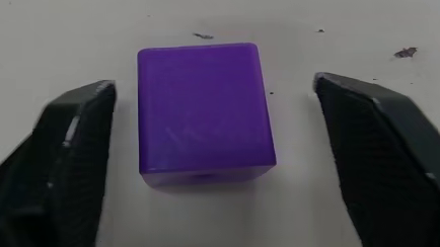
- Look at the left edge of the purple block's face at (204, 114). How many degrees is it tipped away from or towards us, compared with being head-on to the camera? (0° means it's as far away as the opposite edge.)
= 2 degrees towards.
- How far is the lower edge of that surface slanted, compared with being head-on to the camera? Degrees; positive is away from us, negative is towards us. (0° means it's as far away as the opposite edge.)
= -16
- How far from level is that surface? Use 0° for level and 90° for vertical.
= 2 degrees.
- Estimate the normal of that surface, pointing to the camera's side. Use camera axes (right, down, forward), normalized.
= (0.08, -0.26, -0.96)
